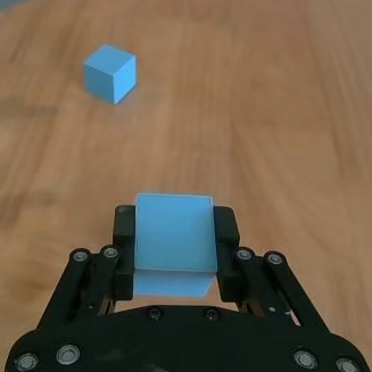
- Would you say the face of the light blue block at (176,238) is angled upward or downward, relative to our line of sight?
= Upward.
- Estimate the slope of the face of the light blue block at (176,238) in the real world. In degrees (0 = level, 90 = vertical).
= 8°.
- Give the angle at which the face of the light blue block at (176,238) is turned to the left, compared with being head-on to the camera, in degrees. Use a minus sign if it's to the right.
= -8
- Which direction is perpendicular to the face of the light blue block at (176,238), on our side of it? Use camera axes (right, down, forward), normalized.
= x=0.14, y=-0.49, z=-0.86
